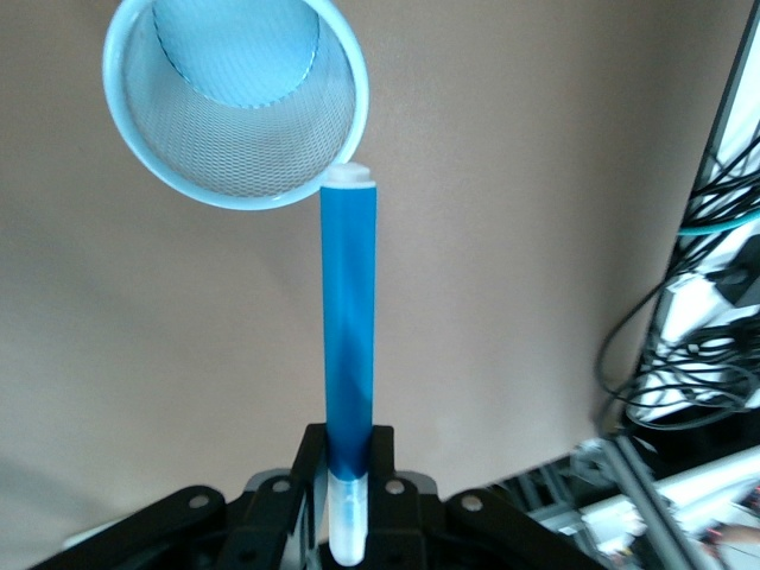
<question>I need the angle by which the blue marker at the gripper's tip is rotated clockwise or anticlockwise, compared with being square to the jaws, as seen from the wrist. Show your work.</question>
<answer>Ends: lower column 346, row 565; upper column 349, row 163
Axis, upper to lower (right, down, forward): [-0.03, 0.93, 0.37]
Fingers: [0.00, -0.11, 0.99]
Result: 3° clockwise.</answer>
